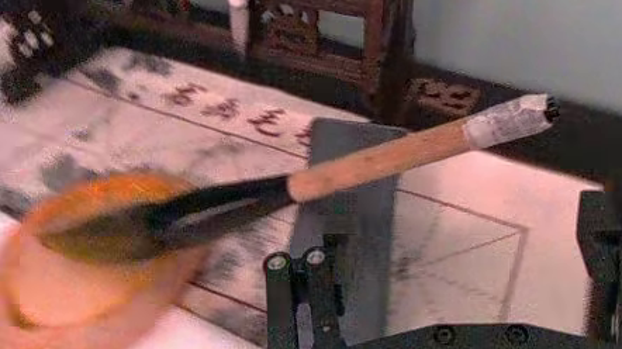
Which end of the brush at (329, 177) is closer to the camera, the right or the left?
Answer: right
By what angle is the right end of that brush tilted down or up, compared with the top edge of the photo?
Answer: 17 deg up
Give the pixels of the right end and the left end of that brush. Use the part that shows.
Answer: (557, 106) and (43, 265)
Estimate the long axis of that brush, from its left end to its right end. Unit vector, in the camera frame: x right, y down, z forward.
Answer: (0.82, -0.24, -0.52)
